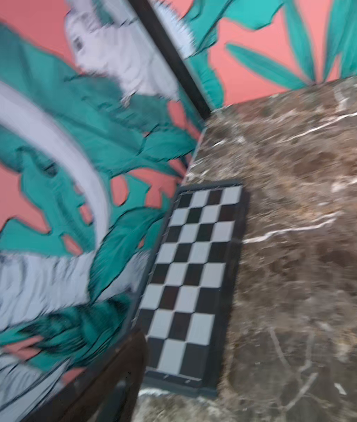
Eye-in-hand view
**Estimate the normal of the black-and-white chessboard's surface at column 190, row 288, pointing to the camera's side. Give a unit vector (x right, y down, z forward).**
x=-0.57, y=-0.54, z=-0.62

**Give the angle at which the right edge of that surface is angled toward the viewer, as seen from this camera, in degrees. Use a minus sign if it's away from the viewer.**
36

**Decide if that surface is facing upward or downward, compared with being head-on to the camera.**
upward

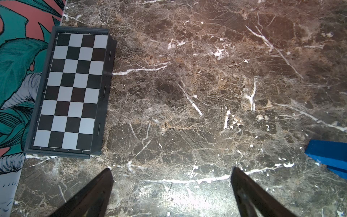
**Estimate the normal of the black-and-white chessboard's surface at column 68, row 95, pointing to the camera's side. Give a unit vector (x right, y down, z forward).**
x=0.00, y=-0.14, z=-0.99

